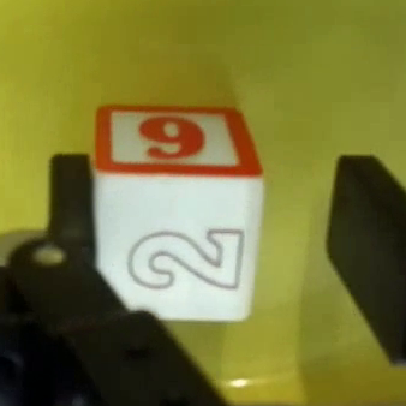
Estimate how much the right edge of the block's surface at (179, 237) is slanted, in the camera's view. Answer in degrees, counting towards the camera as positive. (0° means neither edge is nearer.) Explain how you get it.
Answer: Normal (right, down, forward): (0.18, 0.46, -0.87)
Result: -10
